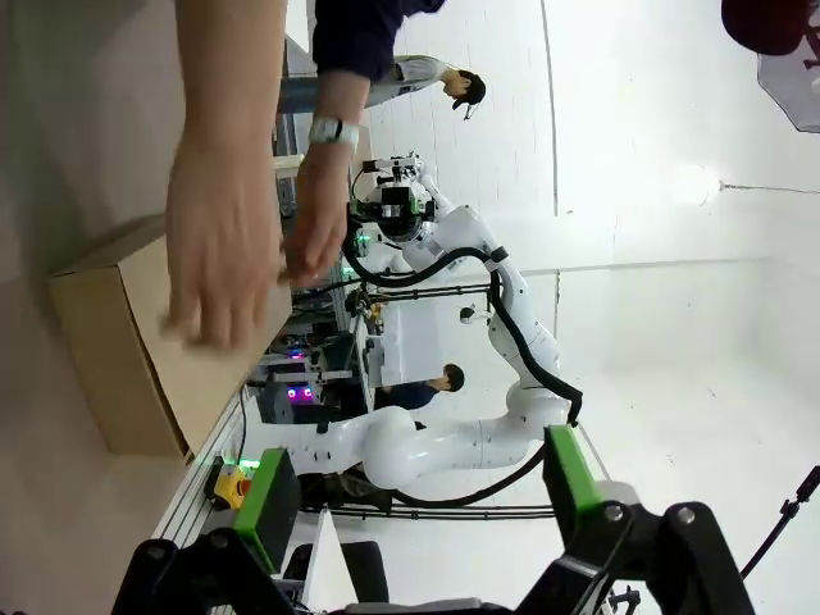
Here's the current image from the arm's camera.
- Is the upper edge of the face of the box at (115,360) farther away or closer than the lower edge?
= closer
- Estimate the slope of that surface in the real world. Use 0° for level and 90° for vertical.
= 90°
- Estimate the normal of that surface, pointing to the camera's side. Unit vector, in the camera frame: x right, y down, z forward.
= x=0.01, y=0.36, z=-0.93
